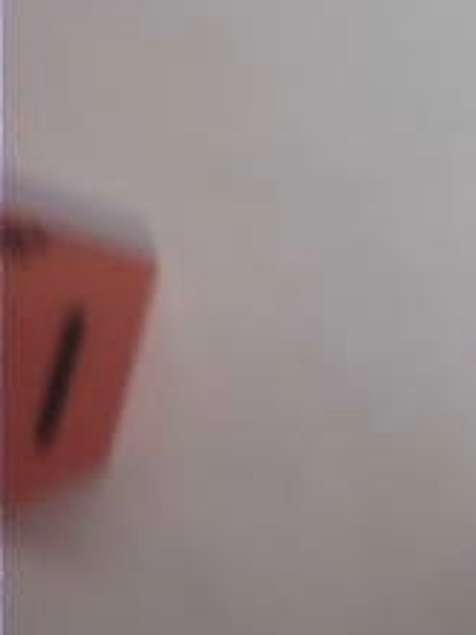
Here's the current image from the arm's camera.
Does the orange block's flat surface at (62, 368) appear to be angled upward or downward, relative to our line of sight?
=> down
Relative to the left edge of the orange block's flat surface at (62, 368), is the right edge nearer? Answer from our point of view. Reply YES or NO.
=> NO
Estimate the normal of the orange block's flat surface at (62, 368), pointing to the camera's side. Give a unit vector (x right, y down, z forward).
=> [0.80, 0.31, -0.52]
